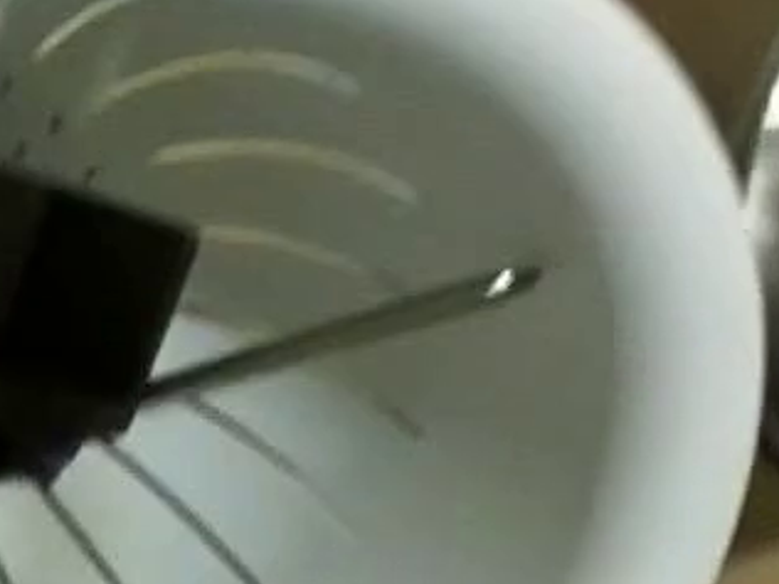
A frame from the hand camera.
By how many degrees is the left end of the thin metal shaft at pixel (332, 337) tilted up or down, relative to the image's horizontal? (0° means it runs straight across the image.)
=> 17 degrees down
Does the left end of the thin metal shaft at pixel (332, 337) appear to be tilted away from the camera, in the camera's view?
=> Yep
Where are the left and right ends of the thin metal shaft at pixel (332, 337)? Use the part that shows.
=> (137, 397) and (541, 272)
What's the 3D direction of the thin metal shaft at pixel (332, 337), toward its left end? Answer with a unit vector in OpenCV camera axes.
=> [-0.91, 0.28, 0.31]
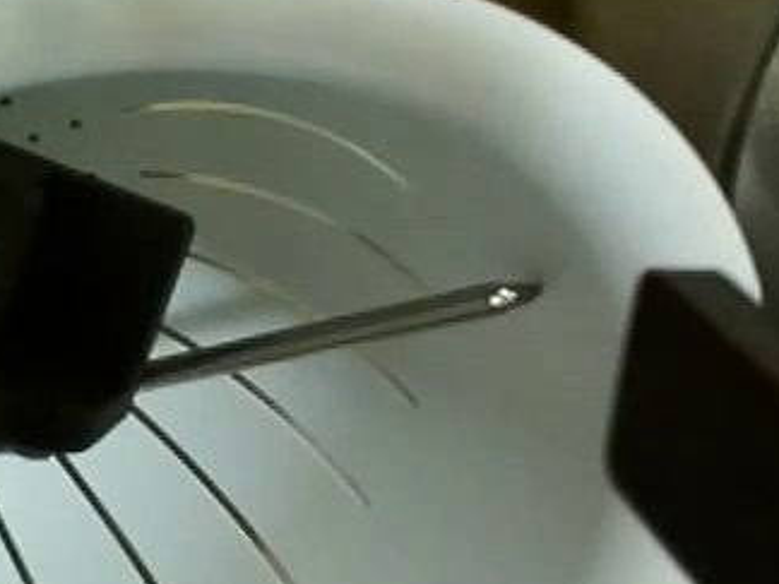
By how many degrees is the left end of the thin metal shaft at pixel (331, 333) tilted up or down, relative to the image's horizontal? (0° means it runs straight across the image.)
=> 13 degrees down
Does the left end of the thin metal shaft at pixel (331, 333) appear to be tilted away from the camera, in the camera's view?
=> Yep
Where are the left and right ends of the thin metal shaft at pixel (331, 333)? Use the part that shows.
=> (135, 378) and (539, 287)
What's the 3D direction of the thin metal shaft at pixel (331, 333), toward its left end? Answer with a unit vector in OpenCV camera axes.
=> [-0.93, 0.24, 0.28]
